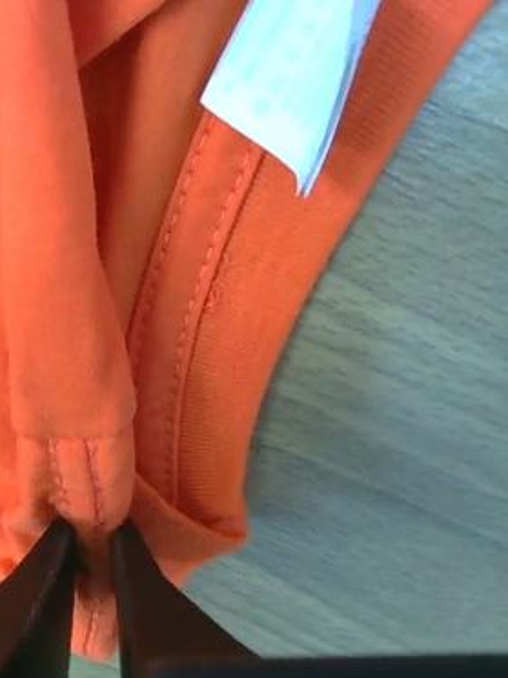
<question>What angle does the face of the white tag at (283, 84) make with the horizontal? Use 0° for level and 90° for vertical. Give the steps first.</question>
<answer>Normal (right, down, forward): [-0.23, 0.15, -0.96]
Up: [-0.06, 0.38, -0.92]
Result: 17°</answer>
